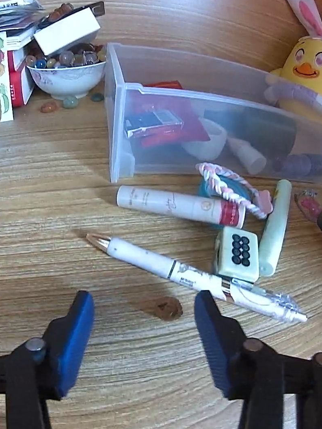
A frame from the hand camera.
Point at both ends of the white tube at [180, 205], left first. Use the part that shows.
[116, 196] and [244, 216]
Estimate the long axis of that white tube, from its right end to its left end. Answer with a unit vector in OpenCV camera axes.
x=-0.96, y=-0.16, z=0.21
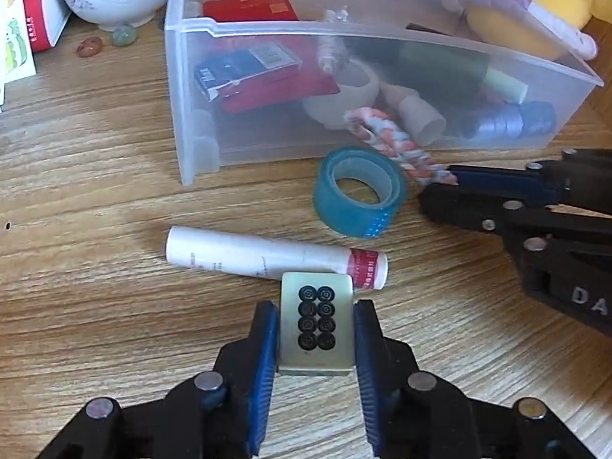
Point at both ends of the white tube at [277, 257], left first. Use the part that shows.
[165, 246] and [388, 266]
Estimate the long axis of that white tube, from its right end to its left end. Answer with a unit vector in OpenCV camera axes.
x=-0.99, y=-0.09, z=-0.10
